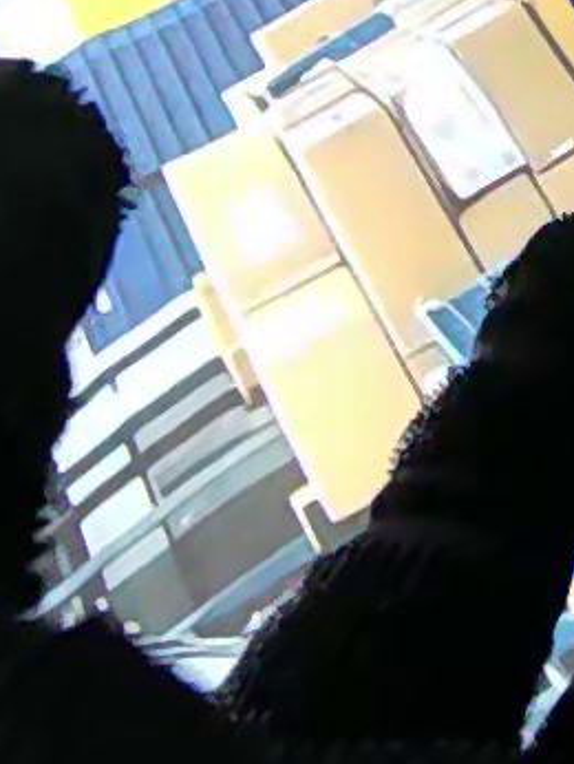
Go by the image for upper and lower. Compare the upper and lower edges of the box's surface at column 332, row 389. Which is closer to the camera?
The lower edge.
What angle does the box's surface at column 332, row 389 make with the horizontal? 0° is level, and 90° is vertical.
79 degrees.
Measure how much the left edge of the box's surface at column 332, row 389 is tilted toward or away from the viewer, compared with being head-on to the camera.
20 degrees away from the viewer.
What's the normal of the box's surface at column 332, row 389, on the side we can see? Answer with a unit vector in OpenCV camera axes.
[-0.36, -0.28, -0.89]
